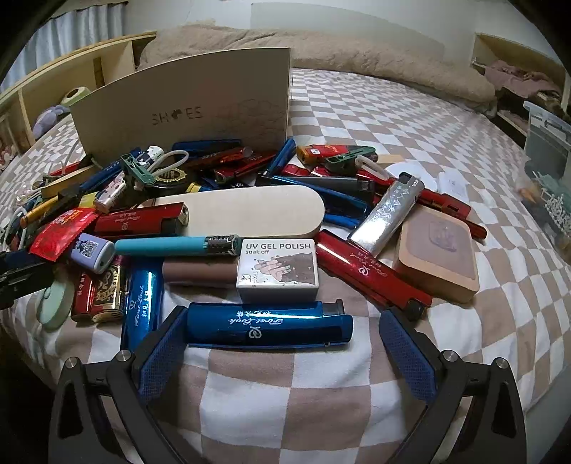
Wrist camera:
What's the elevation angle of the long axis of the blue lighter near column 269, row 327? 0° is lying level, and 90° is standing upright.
3°.
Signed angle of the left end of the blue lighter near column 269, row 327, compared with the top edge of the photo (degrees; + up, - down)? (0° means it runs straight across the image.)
-2
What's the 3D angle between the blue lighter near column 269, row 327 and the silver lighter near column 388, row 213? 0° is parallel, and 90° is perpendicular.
45°.
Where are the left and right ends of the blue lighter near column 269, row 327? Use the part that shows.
column 186, row 325 and column 352, row 321
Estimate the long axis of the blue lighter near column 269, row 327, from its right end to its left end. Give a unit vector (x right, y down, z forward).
[-1.00, 0.05, -0.01]
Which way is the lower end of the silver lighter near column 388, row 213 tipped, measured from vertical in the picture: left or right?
Left.
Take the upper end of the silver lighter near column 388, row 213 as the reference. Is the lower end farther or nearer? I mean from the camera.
Nearer.
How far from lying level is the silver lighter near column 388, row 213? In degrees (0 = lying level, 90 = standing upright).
18°.
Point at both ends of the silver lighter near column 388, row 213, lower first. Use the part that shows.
column 361, row 251 and column 414, row 175
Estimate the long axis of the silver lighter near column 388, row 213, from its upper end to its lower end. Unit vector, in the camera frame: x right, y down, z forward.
[-0.67, 0.70, -0.25]
